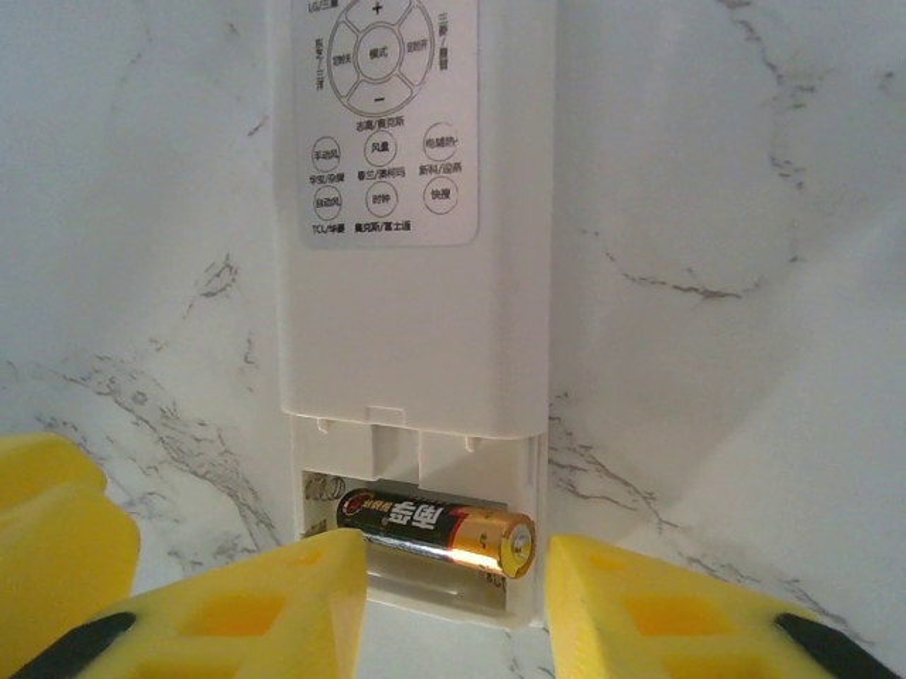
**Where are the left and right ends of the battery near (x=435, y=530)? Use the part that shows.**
(x=337, y=507) and (x=534, y=553)

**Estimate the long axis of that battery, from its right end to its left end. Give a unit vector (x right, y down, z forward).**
x=-0.87, y=-0.03, z=0.50

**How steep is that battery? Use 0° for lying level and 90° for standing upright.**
7 deg

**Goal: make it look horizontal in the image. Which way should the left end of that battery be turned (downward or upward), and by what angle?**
Turn it down by 13 deg

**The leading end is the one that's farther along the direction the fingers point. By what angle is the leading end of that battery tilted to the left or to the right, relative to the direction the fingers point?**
Left by 62 deg

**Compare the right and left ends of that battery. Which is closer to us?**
Right

